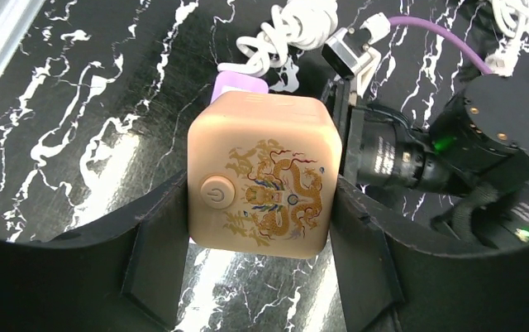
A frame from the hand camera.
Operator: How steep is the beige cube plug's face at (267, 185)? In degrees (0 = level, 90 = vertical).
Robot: 22 deg.
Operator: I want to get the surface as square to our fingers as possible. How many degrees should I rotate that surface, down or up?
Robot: Turn it down by 35 deg.
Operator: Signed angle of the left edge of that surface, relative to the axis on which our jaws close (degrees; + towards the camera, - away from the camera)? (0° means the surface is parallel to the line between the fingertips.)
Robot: 0
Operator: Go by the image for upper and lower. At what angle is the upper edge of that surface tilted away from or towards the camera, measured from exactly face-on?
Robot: Towards by 23 deg.
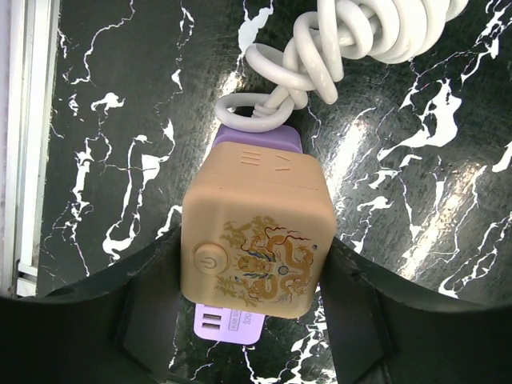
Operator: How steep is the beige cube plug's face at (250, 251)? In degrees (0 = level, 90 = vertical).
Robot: 2 deg.
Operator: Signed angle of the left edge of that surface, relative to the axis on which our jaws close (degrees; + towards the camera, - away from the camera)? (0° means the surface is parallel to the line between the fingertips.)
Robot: -3
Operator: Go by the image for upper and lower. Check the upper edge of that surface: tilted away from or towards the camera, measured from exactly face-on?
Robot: Towards.
